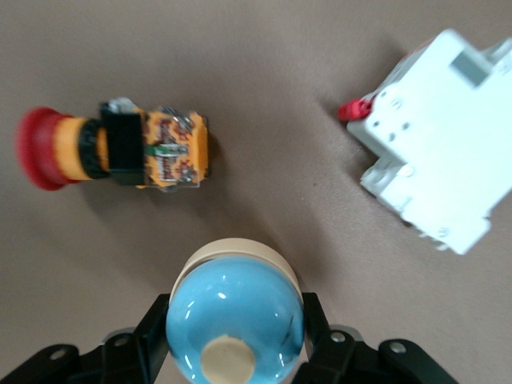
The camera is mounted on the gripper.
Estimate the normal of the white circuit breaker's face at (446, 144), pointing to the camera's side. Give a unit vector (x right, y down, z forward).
[-0.09, 0.18, -0.98]
